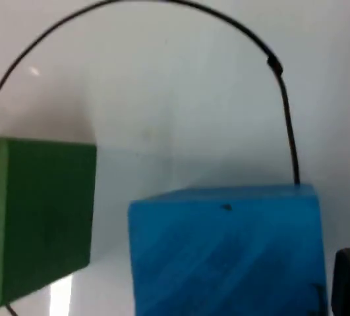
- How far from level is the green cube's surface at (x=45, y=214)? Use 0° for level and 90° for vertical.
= 90 degrees
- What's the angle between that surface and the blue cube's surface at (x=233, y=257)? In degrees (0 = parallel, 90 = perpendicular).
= 88 degrees
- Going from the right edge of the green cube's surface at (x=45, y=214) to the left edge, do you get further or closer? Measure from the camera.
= closer
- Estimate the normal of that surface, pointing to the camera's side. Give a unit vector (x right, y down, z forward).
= (0.96, 0.05, -0.29)
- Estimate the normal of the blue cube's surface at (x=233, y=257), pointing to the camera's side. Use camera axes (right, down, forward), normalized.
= (-0.25, -0.06, -0.97)
